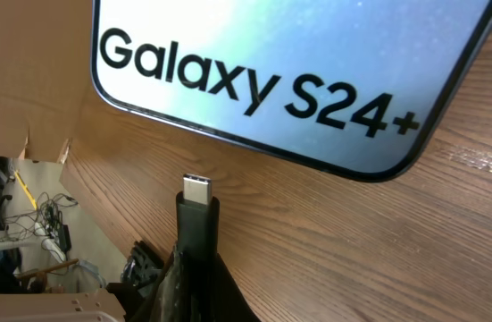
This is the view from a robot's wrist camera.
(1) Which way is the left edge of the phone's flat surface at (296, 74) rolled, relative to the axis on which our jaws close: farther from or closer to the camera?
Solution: Farther from the camera
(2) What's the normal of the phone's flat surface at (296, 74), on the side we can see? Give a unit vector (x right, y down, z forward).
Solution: (-0.15, 0.30, -0.94)
